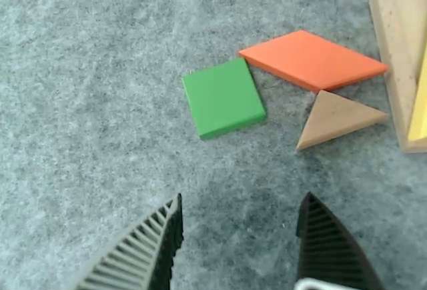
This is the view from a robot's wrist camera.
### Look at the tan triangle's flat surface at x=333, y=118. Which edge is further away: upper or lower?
Upper.

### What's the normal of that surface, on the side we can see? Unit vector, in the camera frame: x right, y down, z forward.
[-0.08, -0.24, -0.97]

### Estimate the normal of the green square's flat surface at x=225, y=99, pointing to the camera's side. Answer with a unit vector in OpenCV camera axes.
[-0.07, -0.26, -0.96]

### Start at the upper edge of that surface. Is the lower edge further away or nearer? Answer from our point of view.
Nearer.

